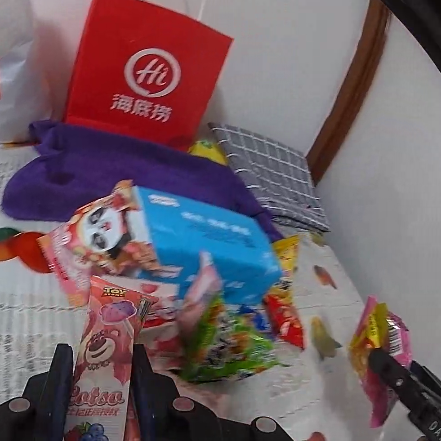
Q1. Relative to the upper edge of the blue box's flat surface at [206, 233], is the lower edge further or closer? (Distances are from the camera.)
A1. Closer.

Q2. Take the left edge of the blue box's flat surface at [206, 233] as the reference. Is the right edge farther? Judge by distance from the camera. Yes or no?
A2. Yes.

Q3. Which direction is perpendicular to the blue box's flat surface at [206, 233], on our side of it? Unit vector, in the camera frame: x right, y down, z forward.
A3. (0.52, -0.72, -0.46)

